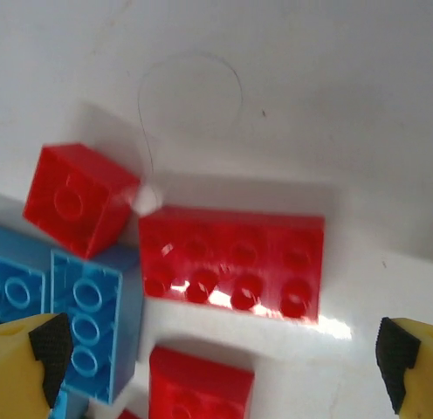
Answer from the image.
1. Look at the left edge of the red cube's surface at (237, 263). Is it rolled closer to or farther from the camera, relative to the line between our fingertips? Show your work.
Normal (right, down, forward): (-0.28, 0.23, -0.93)
Line between the fingertips: (1.00, 0.01, -0.02)
Result: Farther.
